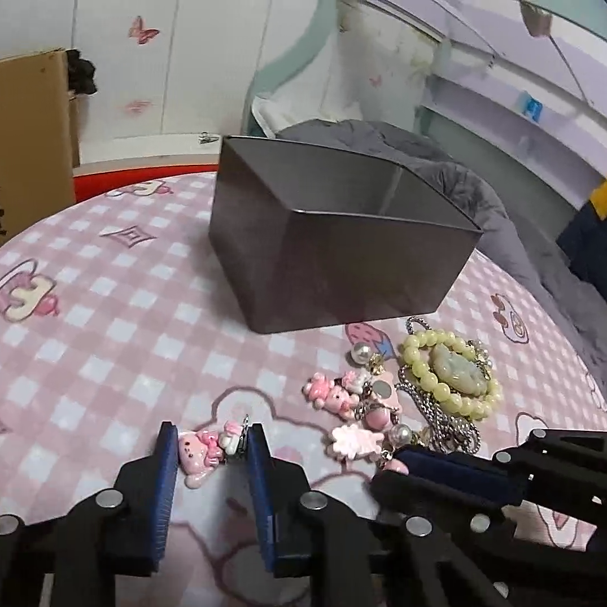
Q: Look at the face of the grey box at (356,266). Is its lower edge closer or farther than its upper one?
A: farther
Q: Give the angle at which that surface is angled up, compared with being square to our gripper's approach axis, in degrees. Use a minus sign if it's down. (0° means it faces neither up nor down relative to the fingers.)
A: -37
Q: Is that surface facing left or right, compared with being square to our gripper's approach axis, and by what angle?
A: 18° right
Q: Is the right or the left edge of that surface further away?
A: right
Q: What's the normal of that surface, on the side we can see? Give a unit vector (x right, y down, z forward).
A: x=0.41, y=0.68, z=-0.60
